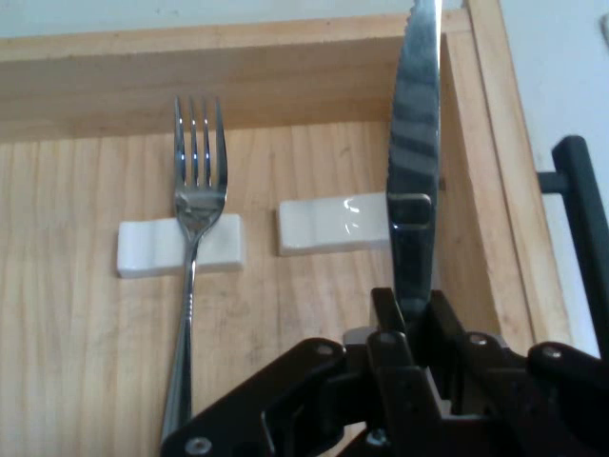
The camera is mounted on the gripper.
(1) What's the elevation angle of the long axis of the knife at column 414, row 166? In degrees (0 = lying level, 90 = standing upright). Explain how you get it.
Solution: Ends: lower column 410, row 321; upper column 420, row 0
Axis, upper to lower (right, down, forward): [0.01, 0.98, 0.20]
Up: [-0.01, -0.32, -0.95]
Result: 30°
